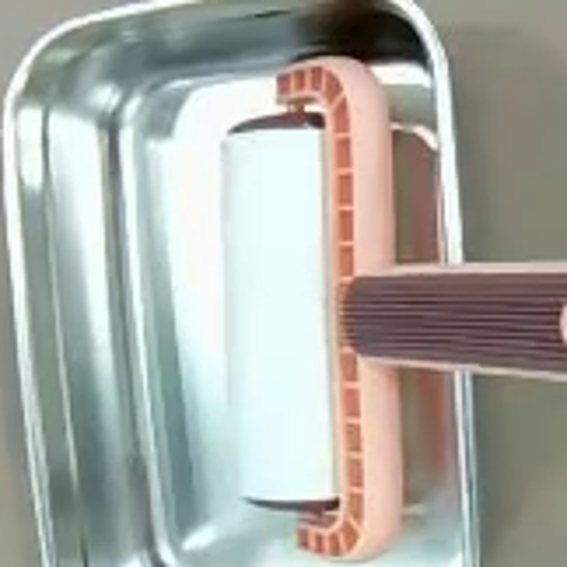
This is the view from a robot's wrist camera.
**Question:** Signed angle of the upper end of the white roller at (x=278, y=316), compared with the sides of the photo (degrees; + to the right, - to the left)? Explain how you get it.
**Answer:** Ends: upper (x=275, y=128); lower (x=284, y=504)
Result: -1

